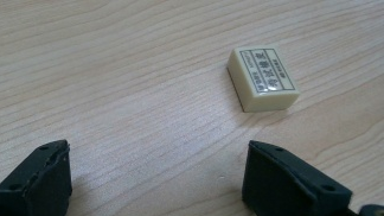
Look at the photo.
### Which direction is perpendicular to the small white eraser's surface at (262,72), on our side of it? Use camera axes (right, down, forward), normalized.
(0.16, -0.59, -0.79)

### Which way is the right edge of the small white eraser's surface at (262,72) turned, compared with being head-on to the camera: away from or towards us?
away from us

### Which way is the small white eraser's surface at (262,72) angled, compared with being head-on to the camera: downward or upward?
upward

